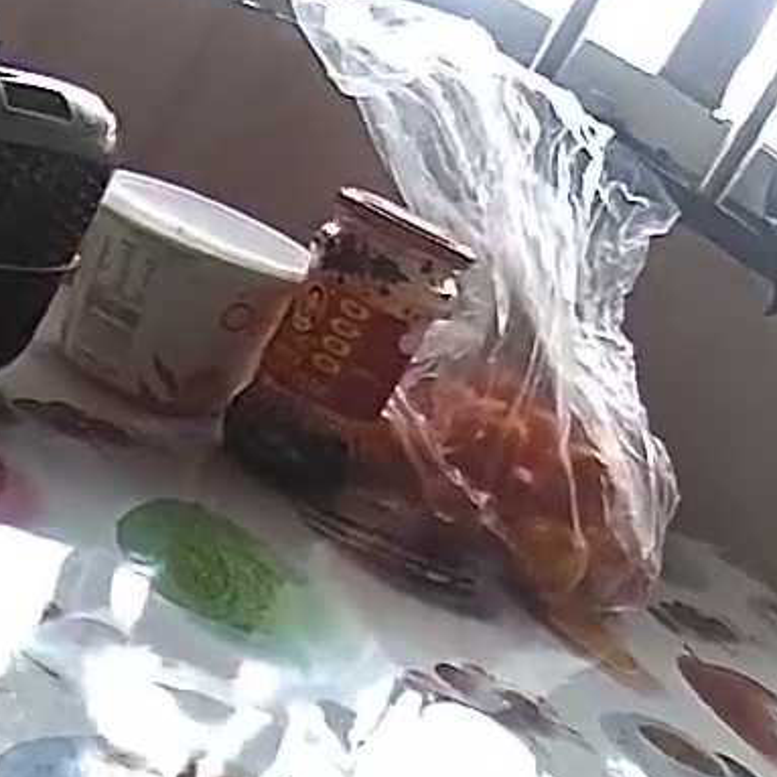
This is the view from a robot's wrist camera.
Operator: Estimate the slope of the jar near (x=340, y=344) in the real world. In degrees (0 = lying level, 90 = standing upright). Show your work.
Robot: Ends: lower (x=271, y=480); upper (x=409, y=211)
Axis, upper to lower (right, down, forward): (-0.46, 0.86, 0.24)
Up: (0.46, -0.86, -0.24)
Result: 90°
